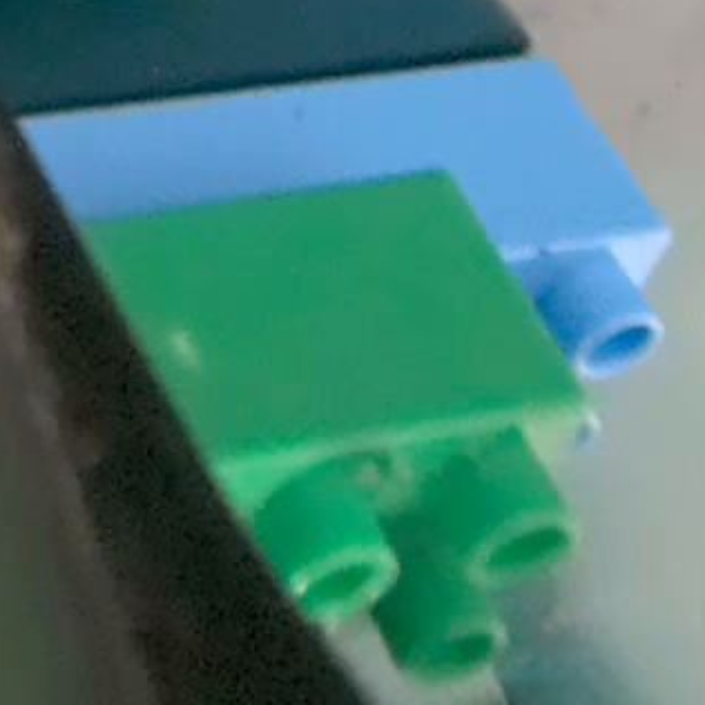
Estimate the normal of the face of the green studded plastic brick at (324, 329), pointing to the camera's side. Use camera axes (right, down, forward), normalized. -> x=0.39, y=-0.45, z=-0.80
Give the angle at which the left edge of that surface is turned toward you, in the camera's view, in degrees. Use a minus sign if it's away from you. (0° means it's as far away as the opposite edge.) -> 25
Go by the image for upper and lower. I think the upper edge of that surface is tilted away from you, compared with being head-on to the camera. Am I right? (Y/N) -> Y
